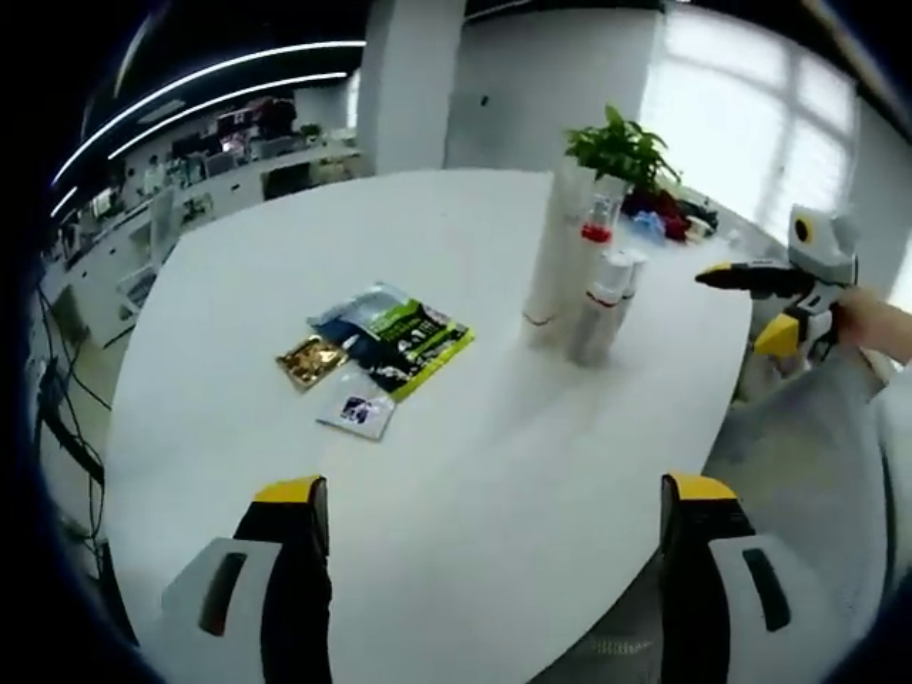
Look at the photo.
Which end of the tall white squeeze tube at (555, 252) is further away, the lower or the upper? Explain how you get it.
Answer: Ends: lower (533, 345); upper (574, 160)
Axis, upper to lower (right, down, forward): x=-0.02, y=0.74, z=0.67
Result: lower
